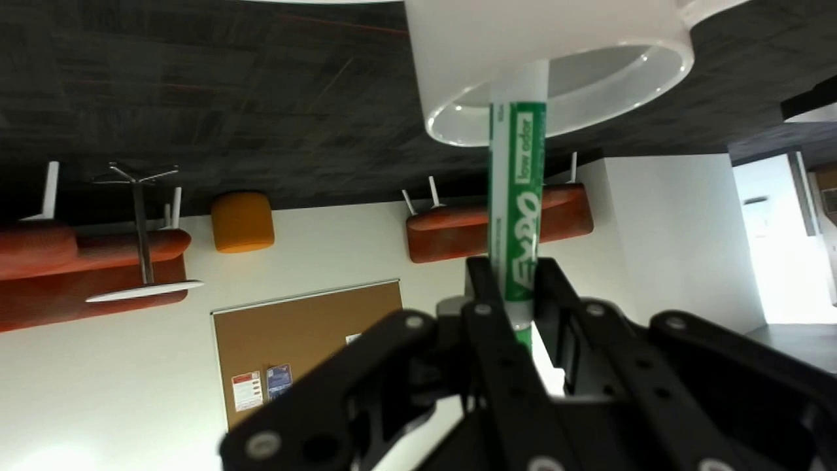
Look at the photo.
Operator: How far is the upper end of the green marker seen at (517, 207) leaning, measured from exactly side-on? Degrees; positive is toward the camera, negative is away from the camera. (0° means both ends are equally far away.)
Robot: 17
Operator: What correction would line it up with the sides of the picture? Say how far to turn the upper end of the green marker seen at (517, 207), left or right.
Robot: turn it left by 1°
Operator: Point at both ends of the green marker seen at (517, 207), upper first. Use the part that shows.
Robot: (519, 62) and (515, 347)
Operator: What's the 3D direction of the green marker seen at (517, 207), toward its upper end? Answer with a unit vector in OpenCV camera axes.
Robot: (-0.05, -0.95, -0.32)
